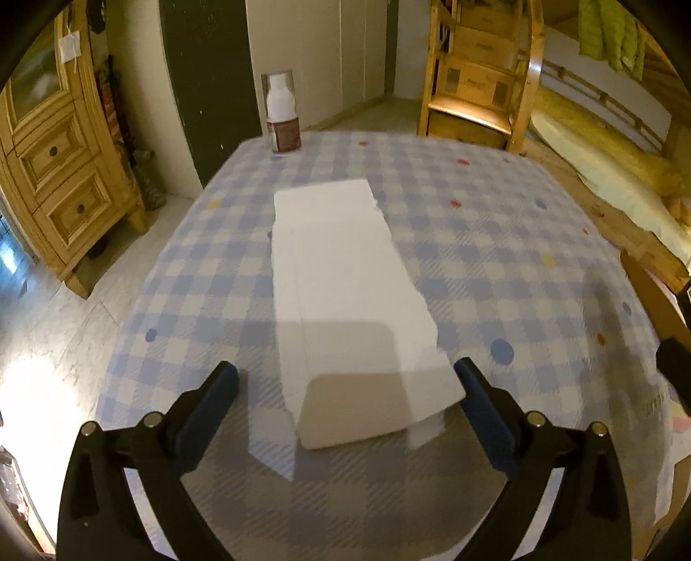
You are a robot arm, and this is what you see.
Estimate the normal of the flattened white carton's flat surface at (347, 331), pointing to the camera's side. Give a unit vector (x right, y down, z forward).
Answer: [-0.01, -0.63, -0.77]
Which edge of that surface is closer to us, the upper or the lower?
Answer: lower
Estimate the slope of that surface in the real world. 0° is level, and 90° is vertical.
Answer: 0°
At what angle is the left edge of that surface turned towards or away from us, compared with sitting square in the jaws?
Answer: 2° away
